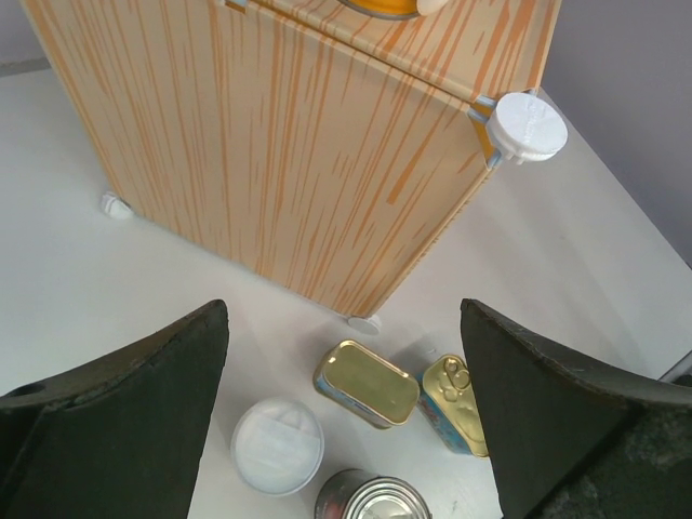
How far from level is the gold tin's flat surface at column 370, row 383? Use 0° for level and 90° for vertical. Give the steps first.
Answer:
Normal (right, down, forward): (0.21, -0.40, -0.89)
Up: (0.22, -0.41, -0.89)
Result: 1 degree.
